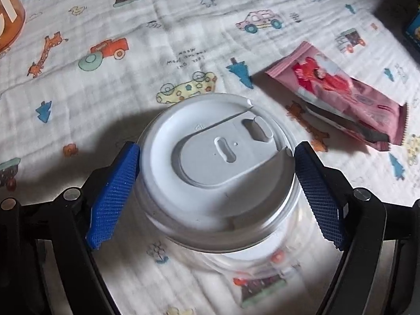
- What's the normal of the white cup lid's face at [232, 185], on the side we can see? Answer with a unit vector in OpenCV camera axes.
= x=0.05, y=-0.29, z=-0.95
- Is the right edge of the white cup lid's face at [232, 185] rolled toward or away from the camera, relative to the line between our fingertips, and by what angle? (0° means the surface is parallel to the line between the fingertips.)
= Away by 3°
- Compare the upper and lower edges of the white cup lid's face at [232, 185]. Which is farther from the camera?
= Upper
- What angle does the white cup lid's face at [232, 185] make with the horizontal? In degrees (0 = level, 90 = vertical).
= 6°
